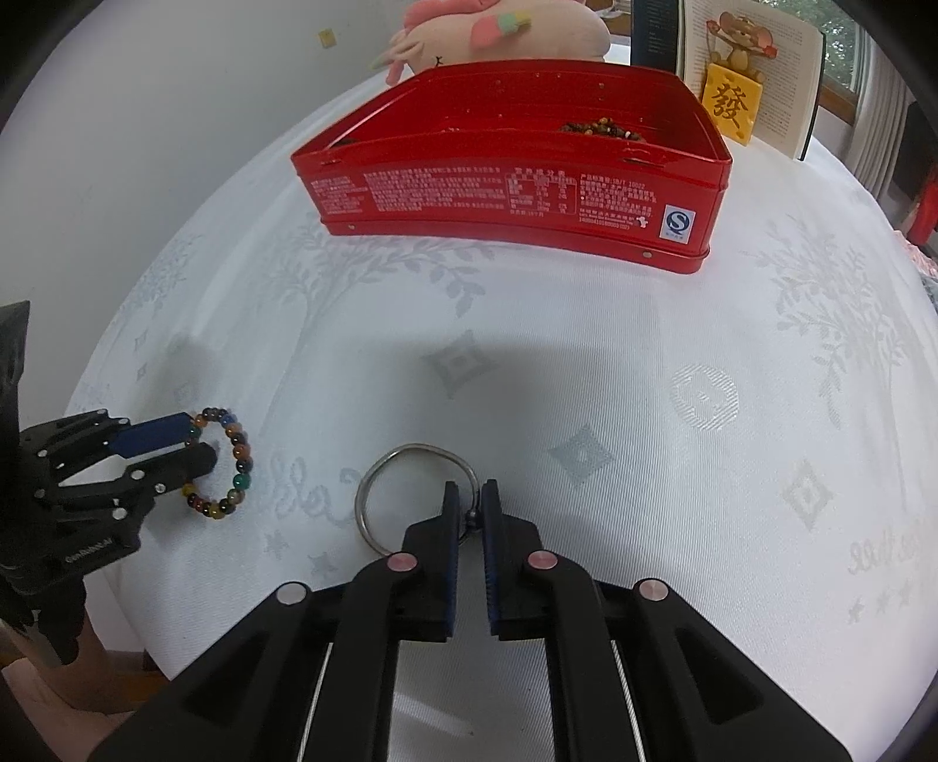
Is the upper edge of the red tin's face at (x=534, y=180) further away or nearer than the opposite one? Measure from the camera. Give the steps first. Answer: Normal (right, down, forward): x=-0.34, y=0.83, z=-0.44
Result: Nearer.
